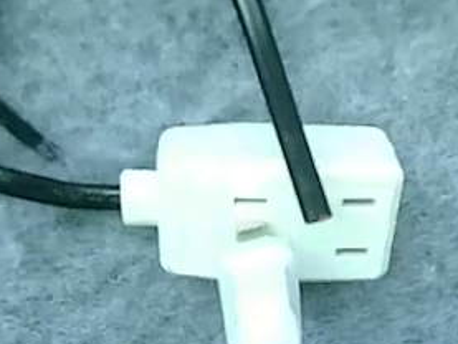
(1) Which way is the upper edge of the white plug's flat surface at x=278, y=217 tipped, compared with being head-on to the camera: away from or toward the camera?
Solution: toward
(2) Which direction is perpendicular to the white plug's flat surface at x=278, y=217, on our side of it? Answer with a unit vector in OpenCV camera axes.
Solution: [-0.02, 0.43, -0.90]
